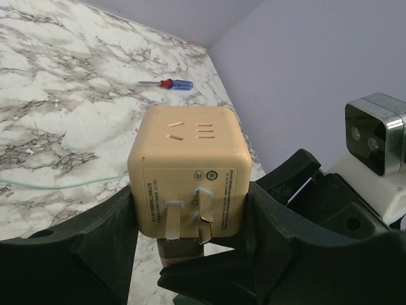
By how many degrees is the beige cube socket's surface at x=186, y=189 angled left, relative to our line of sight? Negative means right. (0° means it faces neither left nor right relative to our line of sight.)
-1
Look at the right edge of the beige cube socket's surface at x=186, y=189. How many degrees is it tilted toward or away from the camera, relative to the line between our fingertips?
4° away from the camera
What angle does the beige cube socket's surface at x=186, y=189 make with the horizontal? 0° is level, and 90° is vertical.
70°
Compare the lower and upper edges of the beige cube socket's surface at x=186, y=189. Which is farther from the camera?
The lower edge
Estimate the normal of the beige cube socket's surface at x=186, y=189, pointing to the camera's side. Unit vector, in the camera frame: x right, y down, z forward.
x=0.07, y=0.49, z=-0.87
